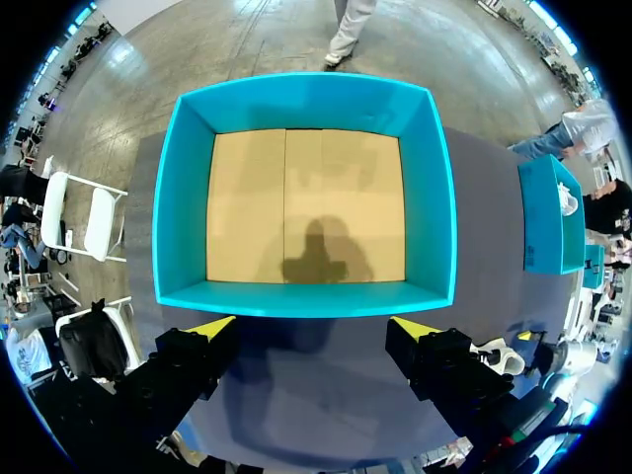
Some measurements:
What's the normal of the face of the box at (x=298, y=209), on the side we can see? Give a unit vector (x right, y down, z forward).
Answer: x=0.02, y=-0.03, z=-1.00
